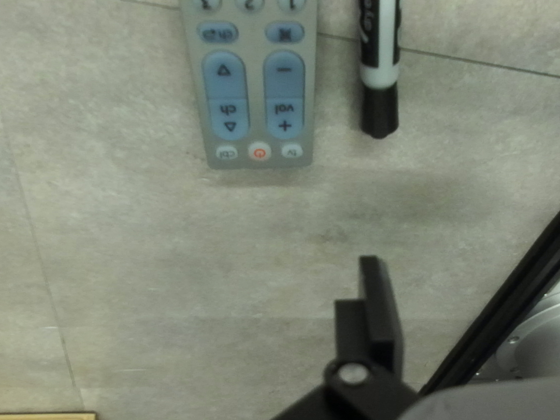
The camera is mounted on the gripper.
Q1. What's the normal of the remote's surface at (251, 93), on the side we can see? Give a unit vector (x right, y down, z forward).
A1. x=0.03, y=0.74, z=-0.67

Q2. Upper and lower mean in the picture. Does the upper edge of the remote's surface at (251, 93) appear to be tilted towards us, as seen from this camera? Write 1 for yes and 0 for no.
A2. 1

